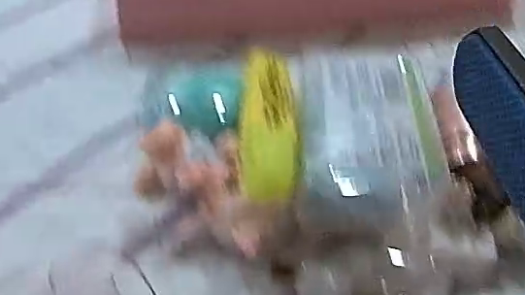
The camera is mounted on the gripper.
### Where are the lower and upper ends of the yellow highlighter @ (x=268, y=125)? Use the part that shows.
(x=270, y=202) and (x=265, y=48)

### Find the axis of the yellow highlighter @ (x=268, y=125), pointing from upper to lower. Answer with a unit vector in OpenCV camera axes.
(0.02, 0.66, -0.75)

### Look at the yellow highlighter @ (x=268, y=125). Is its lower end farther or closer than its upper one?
closer

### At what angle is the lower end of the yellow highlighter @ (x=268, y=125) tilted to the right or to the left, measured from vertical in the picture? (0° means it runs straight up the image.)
2° to the right

